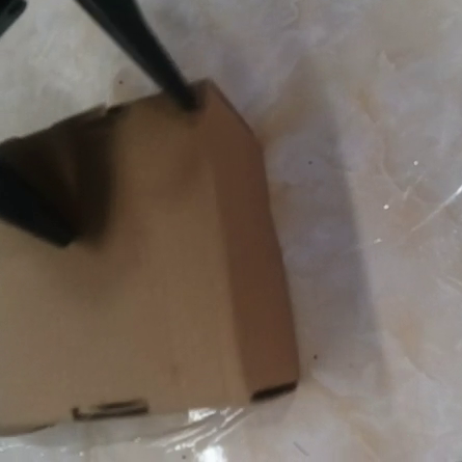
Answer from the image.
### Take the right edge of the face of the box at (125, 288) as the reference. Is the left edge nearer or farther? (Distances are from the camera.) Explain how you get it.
Normal (right, down, forward): (-0.33, -0.19, -0.93)
Result: Farther.

